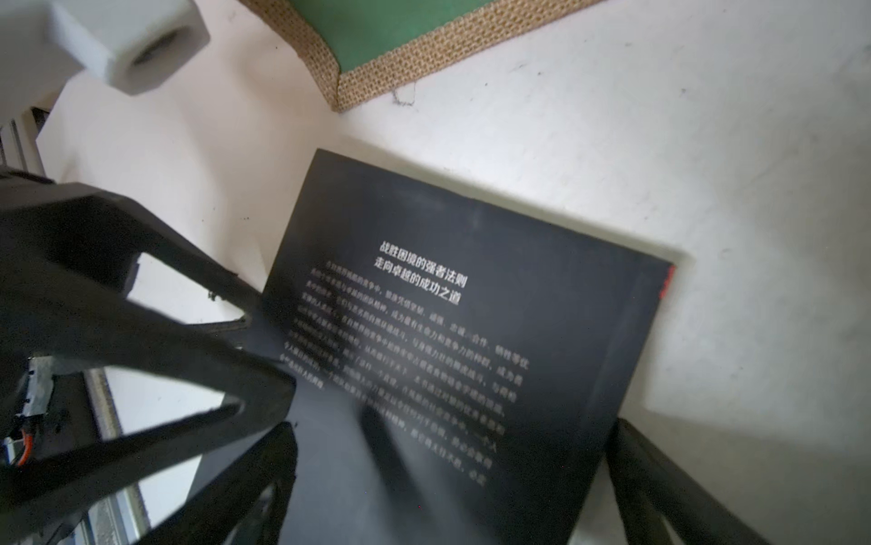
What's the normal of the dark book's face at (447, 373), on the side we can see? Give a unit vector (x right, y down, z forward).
[-0.39, -0.11, -0.91]

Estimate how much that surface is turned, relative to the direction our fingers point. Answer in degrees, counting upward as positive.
34

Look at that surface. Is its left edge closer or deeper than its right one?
deeper

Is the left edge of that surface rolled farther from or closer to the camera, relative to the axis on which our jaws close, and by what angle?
22° farther

